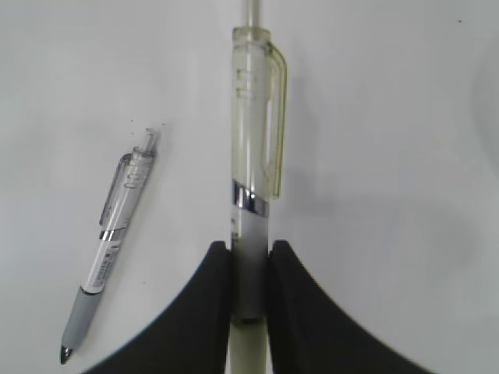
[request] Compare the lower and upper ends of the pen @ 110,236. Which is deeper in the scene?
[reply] the lower end
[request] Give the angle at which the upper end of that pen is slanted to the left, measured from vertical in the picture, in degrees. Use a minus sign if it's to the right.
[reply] -19
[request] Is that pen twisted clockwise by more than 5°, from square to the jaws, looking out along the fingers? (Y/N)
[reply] Y
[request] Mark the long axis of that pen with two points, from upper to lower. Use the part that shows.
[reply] 147,127 and 66,364
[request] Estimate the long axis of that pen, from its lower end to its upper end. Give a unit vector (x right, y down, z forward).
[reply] x=0.38, y=-0.88, z=-0.27
